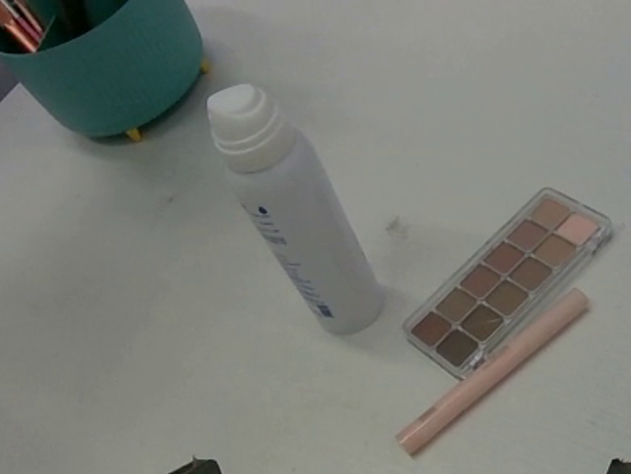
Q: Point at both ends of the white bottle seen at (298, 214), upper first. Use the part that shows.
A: (223, 88) and (365, 327)
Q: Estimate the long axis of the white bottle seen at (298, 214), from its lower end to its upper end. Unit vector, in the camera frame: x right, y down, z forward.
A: (-0.38, -0.66, -0.65)
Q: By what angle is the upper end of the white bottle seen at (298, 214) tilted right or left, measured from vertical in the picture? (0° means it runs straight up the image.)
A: Left by 31°
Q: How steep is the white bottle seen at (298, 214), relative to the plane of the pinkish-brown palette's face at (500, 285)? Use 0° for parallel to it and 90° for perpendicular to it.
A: 87°
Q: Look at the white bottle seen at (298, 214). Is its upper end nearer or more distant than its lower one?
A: Nearer
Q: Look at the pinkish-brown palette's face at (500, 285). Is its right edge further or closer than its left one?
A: Closer
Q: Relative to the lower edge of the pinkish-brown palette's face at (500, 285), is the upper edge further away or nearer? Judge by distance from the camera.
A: Further away
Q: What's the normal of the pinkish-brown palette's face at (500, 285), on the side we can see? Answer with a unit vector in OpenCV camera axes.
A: (-0.35, -0.65, -0.68)
